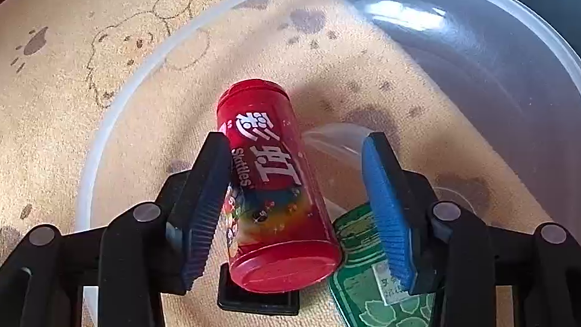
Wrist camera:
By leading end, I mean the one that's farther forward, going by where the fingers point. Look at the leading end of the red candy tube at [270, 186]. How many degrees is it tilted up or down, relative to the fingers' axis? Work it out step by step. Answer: Ends: upper [252, 79]; lower [290, 291]
Axis, lower to upper (right, down, forward): [-0.17, -0.75, 0.64]
Fingers: [0.02, -0.54, 0.84]
Result: 17° up
